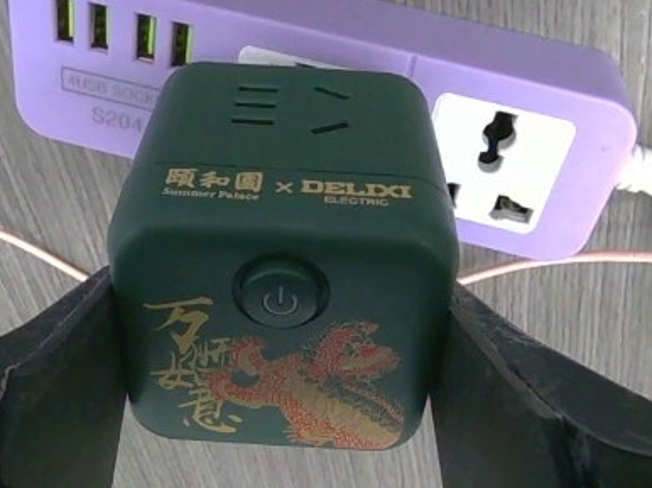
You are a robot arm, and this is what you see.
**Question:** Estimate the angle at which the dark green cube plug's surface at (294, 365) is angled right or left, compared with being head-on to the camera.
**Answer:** 3 deg left.

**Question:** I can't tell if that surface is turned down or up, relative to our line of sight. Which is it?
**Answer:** Down.

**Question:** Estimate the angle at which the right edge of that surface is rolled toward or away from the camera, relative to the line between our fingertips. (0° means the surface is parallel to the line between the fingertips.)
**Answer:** 2 deg toward.

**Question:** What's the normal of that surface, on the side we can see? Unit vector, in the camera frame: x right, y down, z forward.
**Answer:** [0.00, 0.58, -0.82]

